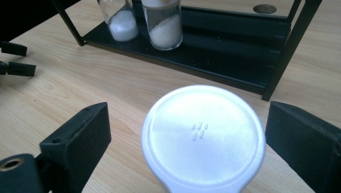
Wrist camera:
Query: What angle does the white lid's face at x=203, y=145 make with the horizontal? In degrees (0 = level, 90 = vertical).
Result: 5°
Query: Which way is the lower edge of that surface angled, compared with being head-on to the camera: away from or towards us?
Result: towards
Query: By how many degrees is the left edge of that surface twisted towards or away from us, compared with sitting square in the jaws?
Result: 8° away
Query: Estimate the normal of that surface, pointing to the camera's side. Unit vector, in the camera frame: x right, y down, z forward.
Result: (-0.13, -0.56, -0.82)
